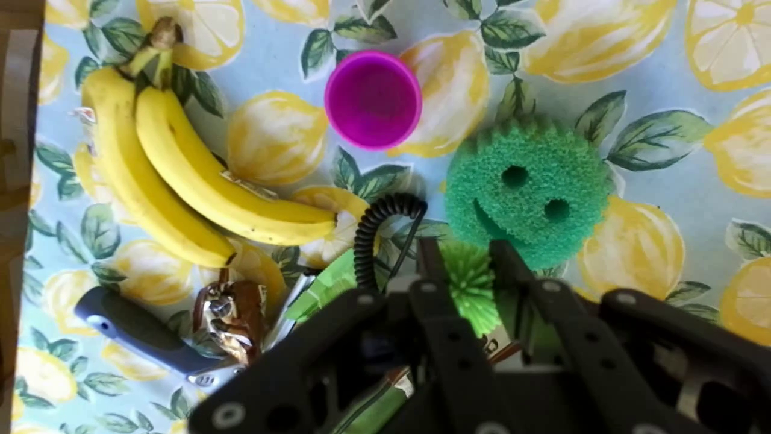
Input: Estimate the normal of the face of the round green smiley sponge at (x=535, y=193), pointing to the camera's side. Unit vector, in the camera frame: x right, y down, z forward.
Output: x=-0.18, y=0.44, z=-0.88
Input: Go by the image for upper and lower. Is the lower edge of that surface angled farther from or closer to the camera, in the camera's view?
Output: Farther
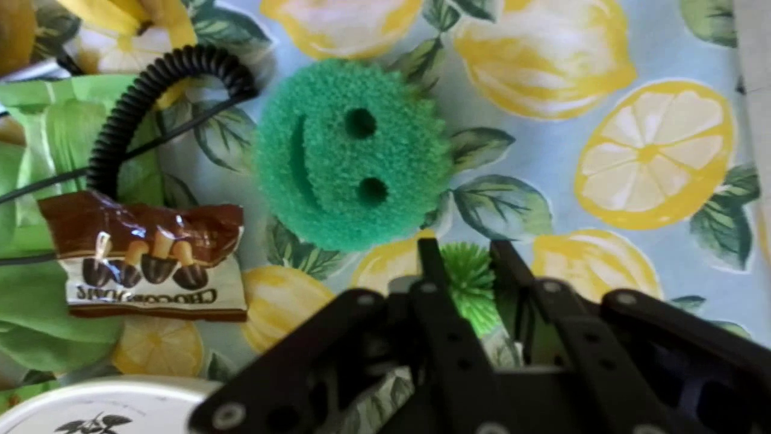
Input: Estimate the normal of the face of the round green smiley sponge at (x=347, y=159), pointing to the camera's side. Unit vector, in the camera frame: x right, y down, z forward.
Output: x=-0.18, y=0.30, z=-0.94
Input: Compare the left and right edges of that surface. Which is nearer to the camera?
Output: Right
